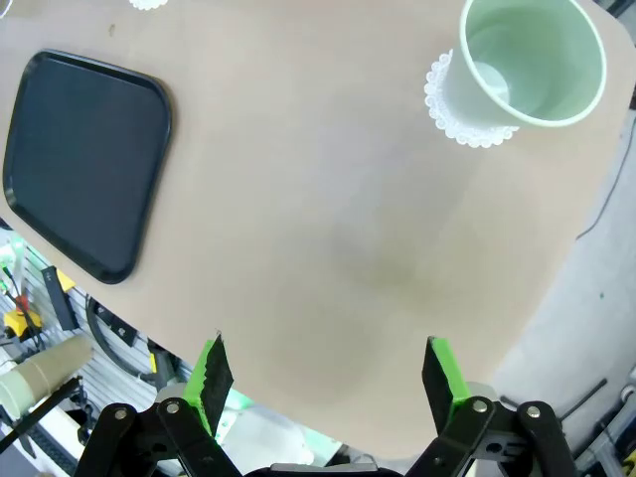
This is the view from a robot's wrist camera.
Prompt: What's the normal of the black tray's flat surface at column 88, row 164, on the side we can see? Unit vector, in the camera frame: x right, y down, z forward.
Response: [-0.22, 0.21, -0.95]

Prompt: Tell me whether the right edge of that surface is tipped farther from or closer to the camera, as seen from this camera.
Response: Closer to the camera.

